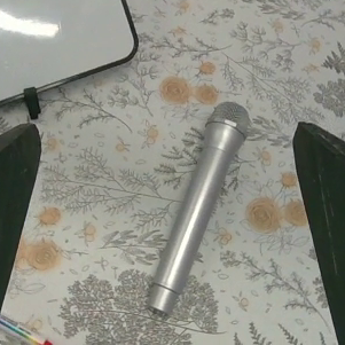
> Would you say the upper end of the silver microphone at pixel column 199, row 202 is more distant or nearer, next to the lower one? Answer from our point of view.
more distant
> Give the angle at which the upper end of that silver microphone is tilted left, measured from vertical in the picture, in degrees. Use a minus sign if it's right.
-20
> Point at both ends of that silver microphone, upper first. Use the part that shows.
column 236, row 103 and column 158, row 312
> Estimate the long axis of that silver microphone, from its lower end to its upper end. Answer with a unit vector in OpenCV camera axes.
[0.37, -0.89, 0.26]
